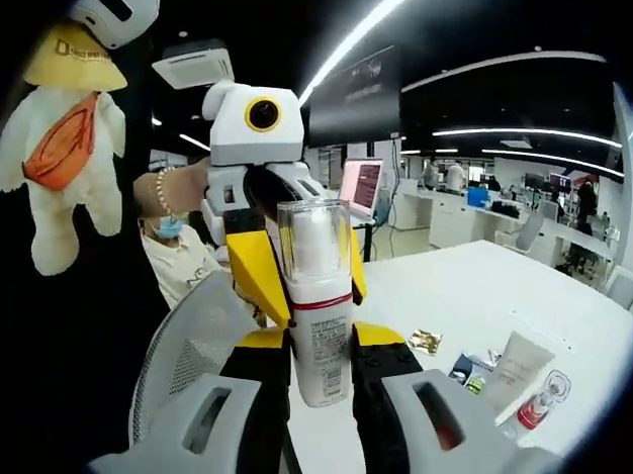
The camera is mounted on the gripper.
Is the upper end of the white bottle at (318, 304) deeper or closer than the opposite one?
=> closer
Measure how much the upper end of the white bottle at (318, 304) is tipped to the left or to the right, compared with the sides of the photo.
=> to the left by 4°
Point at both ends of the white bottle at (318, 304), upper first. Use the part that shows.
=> (312, 200) and (325, 406)
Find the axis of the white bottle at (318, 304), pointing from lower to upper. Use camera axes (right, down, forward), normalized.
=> [-0.06, -0.99, -0.10]
